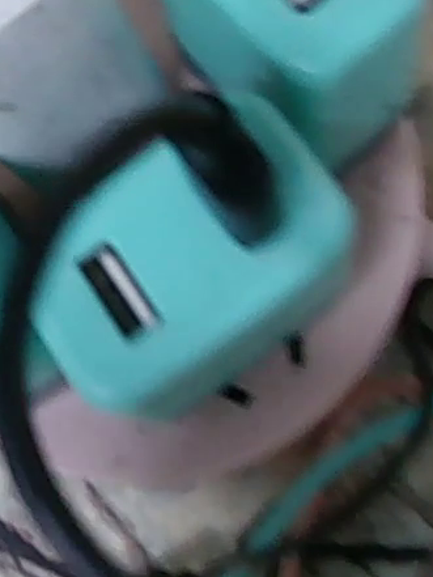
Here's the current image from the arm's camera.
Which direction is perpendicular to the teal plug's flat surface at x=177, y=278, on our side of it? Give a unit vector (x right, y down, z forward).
x=-0.08, y=-0.06, z=-1.00
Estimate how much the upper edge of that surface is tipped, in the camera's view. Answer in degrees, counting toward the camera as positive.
-4
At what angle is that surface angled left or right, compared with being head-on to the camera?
left by 7 deg
